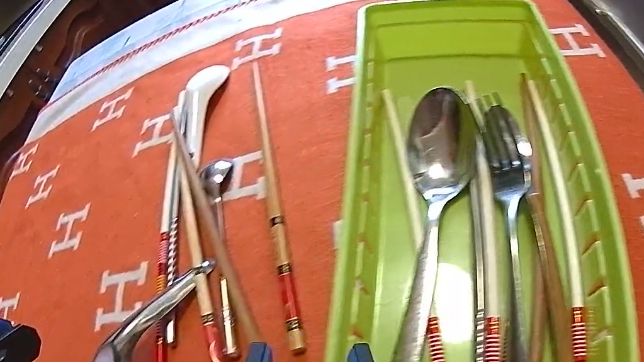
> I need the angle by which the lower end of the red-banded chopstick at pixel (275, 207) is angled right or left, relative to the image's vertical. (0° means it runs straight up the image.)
Right by 9°
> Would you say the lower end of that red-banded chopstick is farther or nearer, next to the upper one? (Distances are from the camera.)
Nearer
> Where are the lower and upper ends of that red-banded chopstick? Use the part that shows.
(298, 354) and (254, 61)
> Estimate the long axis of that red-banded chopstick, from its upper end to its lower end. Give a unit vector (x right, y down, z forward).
x=0.19, y=0.76, z=-0.62
